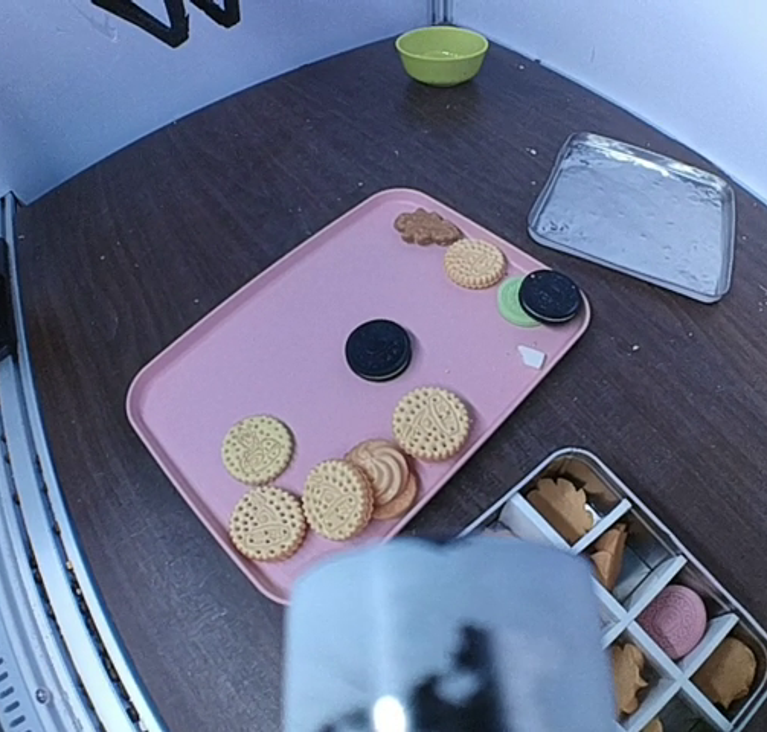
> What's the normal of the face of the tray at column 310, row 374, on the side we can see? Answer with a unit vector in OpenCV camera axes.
[-0.10, -0.53, -0.84]
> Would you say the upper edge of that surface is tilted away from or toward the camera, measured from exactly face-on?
Away from the camera
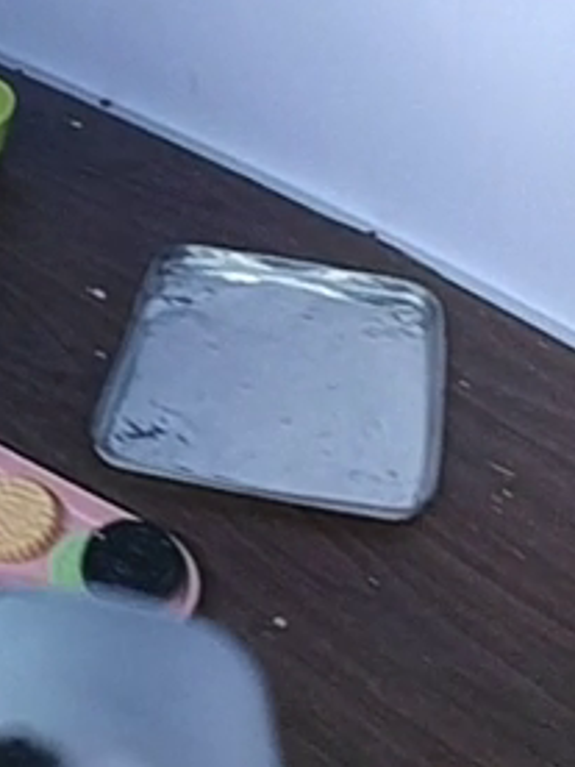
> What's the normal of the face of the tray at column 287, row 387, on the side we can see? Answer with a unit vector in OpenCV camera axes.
[0.13, -0.70, -0.70]
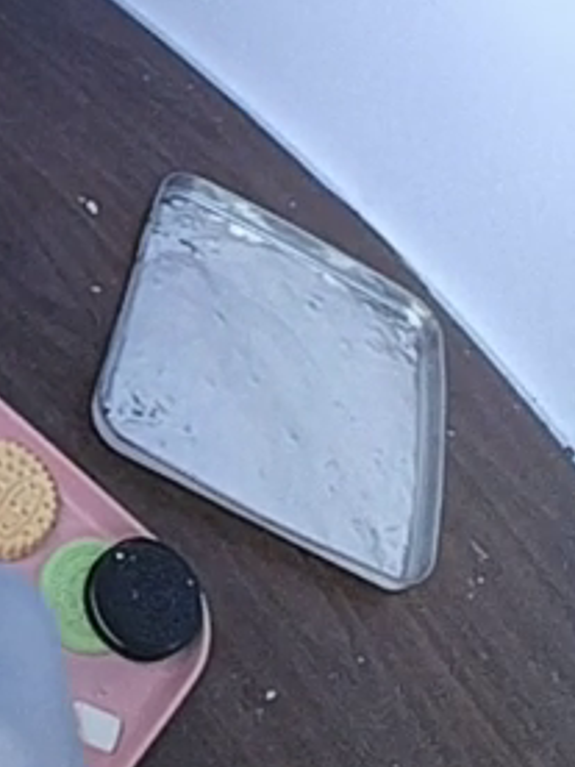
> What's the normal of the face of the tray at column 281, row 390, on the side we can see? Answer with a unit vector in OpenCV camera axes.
[0.54, -0.54, -0.64]
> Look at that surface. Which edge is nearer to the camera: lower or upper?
The lower edge
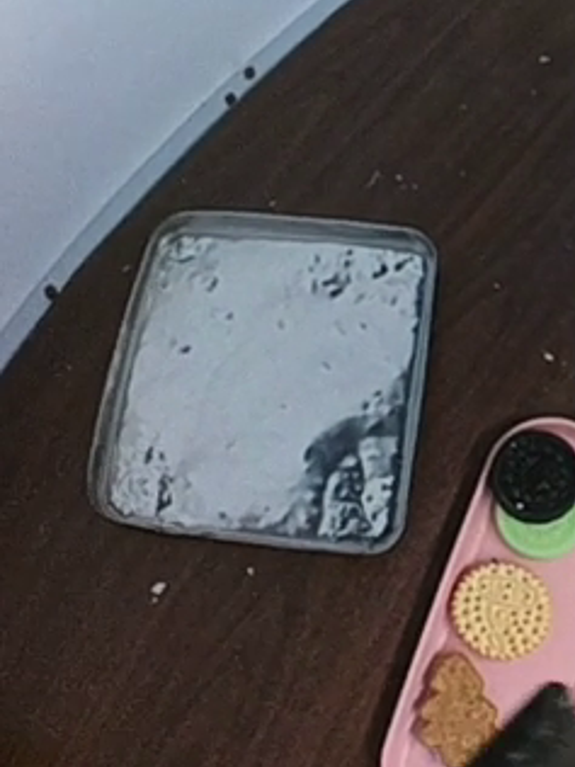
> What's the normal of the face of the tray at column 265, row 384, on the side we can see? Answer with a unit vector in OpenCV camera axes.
[-0.28, -0.39, -0.88]
